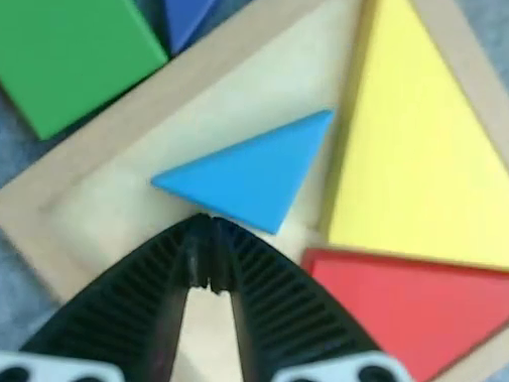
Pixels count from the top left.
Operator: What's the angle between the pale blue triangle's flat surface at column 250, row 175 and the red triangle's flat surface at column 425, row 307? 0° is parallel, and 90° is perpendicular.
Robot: 1°
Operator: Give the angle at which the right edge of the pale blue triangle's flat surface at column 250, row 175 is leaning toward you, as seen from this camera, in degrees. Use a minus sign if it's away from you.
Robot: -7
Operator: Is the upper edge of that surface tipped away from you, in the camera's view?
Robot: no
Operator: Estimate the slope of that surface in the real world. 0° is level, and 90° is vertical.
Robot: 1°
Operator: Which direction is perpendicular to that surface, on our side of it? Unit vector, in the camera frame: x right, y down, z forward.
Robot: (0.13, 0.27, -0.96)
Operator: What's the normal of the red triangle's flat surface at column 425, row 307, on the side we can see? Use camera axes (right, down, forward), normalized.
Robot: (0.14, 0.28, -0.95)
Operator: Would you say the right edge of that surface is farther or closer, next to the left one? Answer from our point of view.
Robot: farther
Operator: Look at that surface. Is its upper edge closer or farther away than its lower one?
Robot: closer
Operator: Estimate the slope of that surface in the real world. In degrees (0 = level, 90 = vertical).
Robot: 1°
